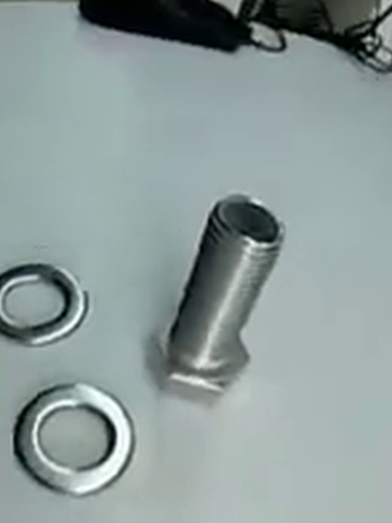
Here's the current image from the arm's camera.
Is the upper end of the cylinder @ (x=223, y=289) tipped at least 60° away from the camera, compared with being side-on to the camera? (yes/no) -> No.
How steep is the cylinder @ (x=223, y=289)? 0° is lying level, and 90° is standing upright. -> 87°.
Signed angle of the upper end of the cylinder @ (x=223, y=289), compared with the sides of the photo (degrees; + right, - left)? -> 20
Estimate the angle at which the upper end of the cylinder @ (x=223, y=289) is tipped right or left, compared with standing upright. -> Left by 1°.
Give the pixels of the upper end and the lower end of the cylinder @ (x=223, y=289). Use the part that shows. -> (x=255, y=199) and (x=190, y=380)
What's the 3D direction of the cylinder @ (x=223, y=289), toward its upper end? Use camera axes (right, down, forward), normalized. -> [0.21, -0.72, -0.67]
